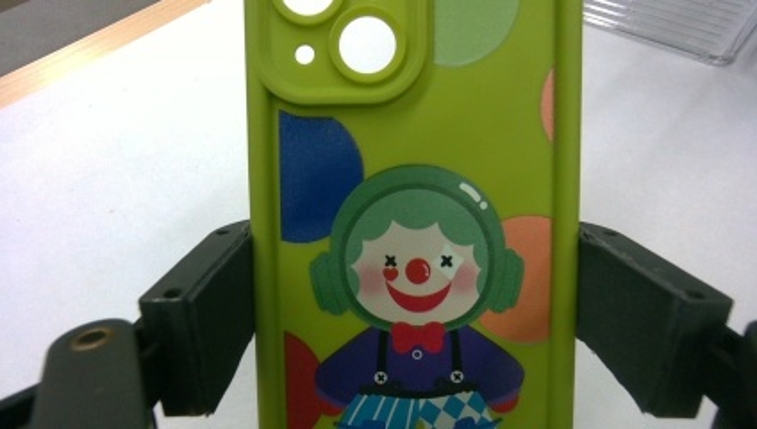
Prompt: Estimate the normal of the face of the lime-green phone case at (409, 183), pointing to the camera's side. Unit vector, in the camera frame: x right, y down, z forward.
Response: x=-0.01, y=0.10, z=-0.99

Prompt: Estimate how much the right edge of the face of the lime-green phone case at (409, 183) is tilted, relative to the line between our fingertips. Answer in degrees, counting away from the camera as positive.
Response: 0

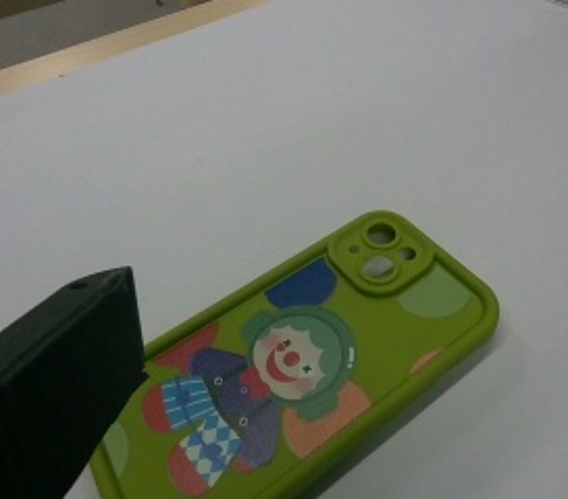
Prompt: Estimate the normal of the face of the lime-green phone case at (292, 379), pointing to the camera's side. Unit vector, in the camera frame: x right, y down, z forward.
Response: x=-0.14, y=-0.63, z=-0.76

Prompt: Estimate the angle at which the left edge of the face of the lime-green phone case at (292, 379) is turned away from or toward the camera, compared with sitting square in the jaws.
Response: 4 deg away from the camera

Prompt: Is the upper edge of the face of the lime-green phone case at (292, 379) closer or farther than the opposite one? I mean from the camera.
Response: Farther

